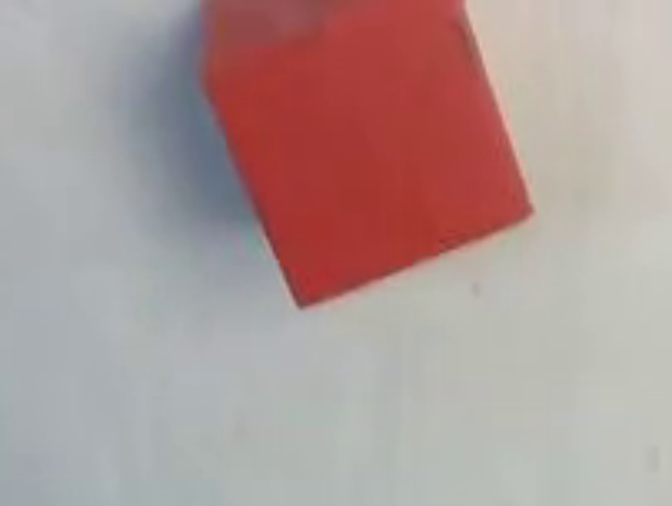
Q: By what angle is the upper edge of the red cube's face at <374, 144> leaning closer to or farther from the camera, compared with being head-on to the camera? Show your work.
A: Normal (right, down, forward): x=0.00, y=0.38, z=-0.92
Result: 20° closer to the camera
